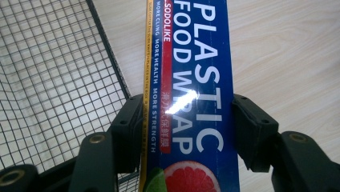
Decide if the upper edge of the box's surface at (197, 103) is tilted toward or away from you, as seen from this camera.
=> Away
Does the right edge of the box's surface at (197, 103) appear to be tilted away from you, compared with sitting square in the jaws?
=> Yes
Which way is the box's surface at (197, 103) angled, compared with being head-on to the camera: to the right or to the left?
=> Right
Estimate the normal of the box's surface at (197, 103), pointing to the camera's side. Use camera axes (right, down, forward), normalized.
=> [0.18, -0.26, -0.95]
